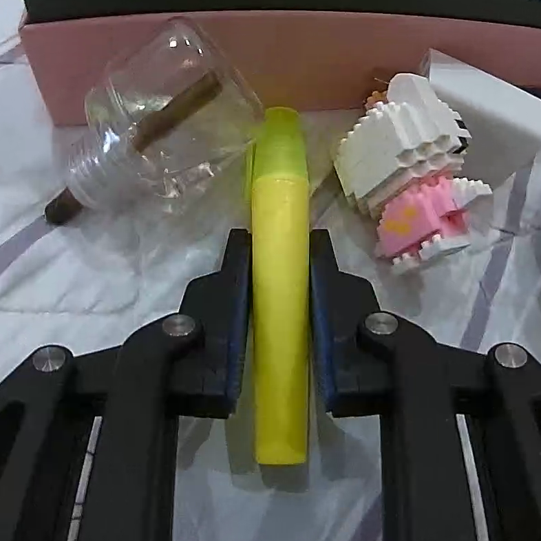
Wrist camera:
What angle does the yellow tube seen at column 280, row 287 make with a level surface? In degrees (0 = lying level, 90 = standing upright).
9°

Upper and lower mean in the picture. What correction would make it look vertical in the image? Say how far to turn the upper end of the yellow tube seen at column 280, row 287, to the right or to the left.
turn it right by 1°

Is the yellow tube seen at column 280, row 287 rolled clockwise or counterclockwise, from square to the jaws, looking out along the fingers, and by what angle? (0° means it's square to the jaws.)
CCW by 1°

